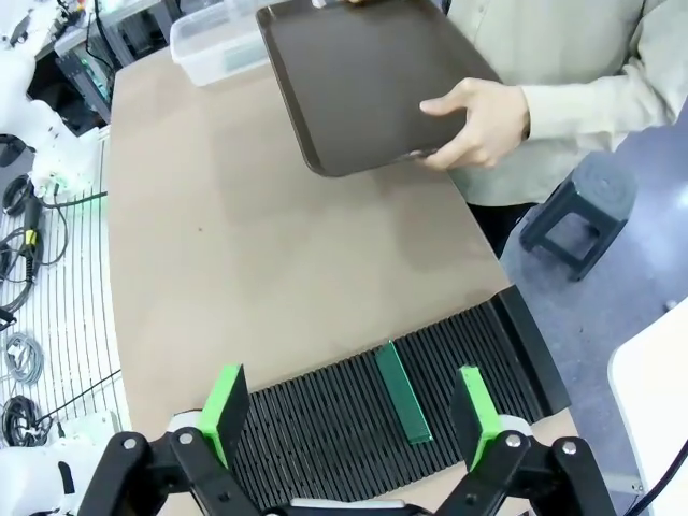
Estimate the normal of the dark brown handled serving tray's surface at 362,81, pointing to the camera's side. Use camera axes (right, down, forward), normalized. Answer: [-0.06, -0.37, -0.93]
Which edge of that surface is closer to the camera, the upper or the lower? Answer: lower
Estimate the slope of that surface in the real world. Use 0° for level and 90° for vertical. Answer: 2°
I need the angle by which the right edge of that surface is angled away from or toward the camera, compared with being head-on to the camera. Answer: 2° toward
